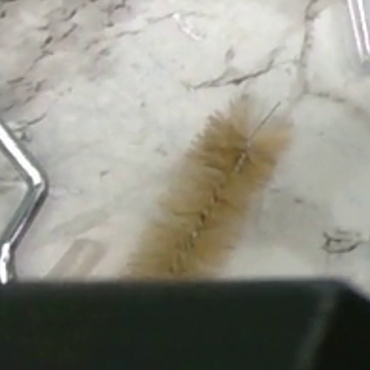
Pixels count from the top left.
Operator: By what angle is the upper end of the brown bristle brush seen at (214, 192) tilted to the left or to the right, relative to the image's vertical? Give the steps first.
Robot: Ends: upper (263, 105); lower (161, 286)
Result: 30 deg to the right
